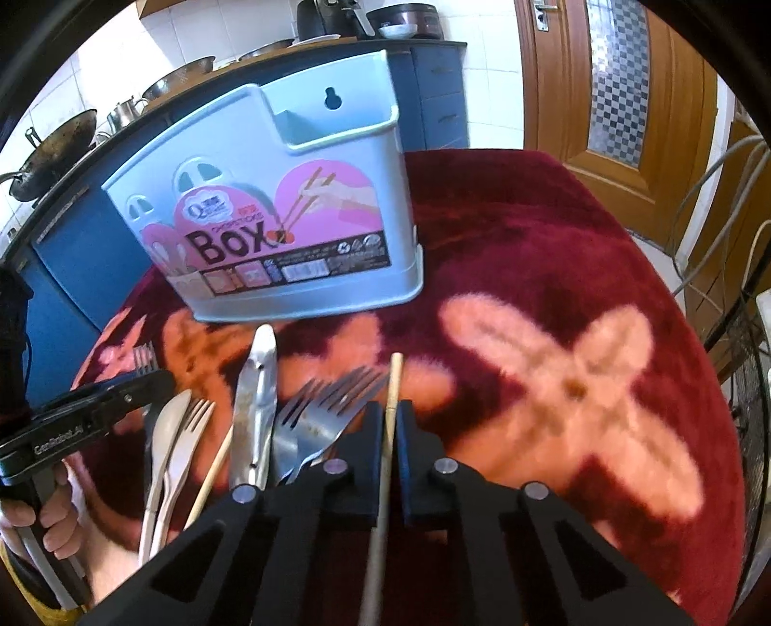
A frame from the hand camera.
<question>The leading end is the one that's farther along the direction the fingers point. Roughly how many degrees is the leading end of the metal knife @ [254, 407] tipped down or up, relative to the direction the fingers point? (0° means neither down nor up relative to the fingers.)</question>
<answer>Up by 36 degrees</answer>
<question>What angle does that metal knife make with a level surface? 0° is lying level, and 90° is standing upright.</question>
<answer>2 degrees</answer>
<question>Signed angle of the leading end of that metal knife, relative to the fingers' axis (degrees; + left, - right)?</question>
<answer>7</answer>
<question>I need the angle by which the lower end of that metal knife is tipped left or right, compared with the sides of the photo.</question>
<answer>Left by 7 degrees</answer>
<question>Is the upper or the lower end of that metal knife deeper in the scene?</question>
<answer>Upper</answer>
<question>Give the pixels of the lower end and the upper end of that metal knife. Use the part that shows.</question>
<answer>[248, 490] and [268, 324]</answer>
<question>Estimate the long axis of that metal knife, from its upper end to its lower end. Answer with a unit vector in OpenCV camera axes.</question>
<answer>(0.10, 0.72, -0.69)</answer>
